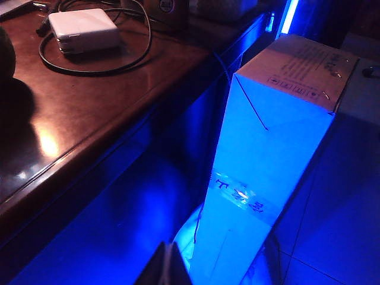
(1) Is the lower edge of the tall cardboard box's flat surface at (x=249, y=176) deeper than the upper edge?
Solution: Yep.
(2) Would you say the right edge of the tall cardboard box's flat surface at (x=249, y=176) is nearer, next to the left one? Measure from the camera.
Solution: Yep.
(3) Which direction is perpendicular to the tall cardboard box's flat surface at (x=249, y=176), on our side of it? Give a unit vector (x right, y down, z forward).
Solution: x=-0.57, y=0.52, z=-0.64
